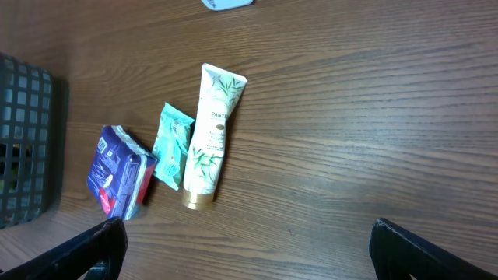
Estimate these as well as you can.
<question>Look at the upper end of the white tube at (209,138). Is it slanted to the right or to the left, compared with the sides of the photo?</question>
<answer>right</answer>
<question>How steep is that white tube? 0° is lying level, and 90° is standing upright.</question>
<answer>3 degrees</answer>
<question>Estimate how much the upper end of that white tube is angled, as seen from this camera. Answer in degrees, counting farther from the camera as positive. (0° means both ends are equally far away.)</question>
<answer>-6</answer>
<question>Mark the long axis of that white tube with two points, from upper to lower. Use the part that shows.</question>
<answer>(223,67) and (195,209)</answer>
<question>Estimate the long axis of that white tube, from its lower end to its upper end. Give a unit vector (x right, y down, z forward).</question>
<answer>(0.21, -0.98, -0.07)</answer>
